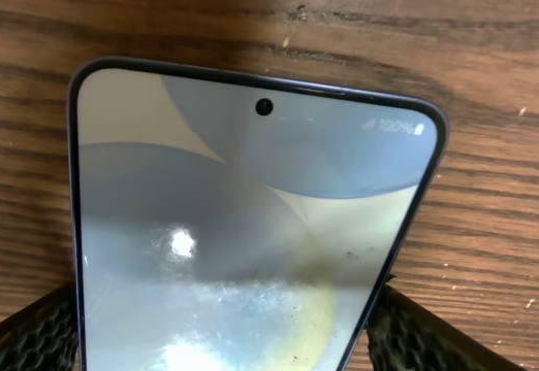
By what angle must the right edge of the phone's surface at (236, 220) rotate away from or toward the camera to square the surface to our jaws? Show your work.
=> Normal (right, down, forward): (0.15, 0.40, -0.90)
Line between the fingertips: (0.98, 0.01, 0.18)
Result: 0°
